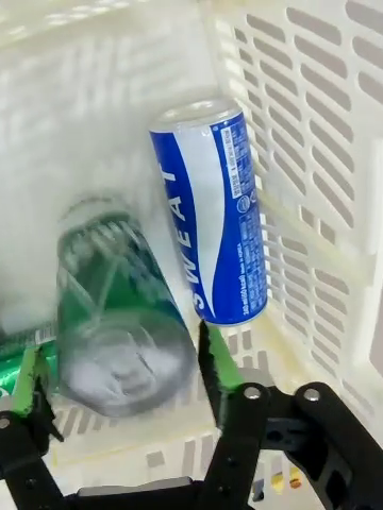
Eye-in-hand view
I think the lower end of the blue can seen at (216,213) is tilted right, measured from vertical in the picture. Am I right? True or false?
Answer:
true
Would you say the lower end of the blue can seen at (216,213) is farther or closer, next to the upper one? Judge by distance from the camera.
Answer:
farther
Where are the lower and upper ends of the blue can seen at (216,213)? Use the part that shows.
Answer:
(237,324) and (189,104)
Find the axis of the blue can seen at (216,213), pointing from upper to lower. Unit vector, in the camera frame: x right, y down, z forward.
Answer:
x=0.21, y=0.86, z=0.47
